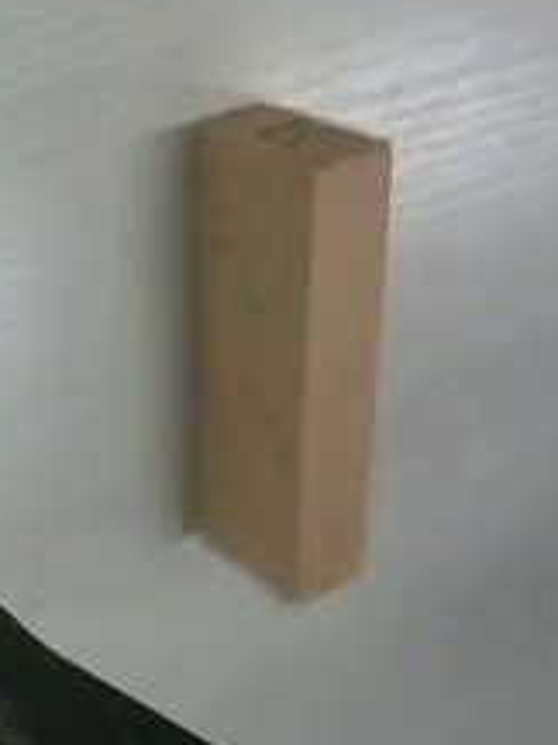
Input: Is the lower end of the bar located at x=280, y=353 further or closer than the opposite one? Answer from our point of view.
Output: further
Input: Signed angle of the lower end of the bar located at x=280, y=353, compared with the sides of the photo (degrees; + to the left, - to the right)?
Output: 1
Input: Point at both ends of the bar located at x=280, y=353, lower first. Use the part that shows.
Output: x=275, y=601 and x=284, y=102
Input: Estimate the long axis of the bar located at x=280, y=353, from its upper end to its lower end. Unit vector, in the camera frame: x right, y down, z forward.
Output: (-0.01, 0.87, 0.49)
